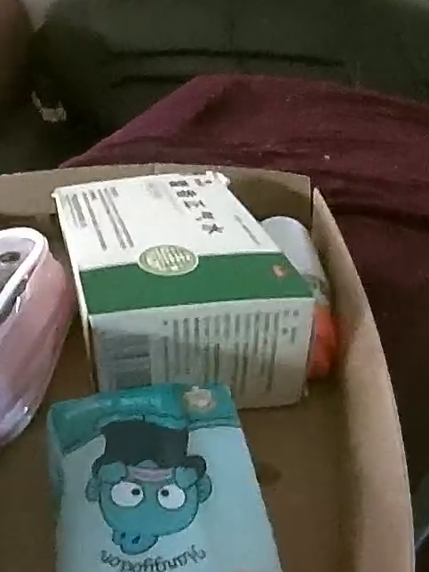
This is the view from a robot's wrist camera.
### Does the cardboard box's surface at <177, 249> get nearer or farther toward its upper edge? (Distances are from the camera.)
Farther.

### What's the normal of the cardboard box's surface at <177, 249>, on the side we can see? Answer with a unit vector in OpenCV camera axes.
x=0.02, y=-0.84, z=-0.55

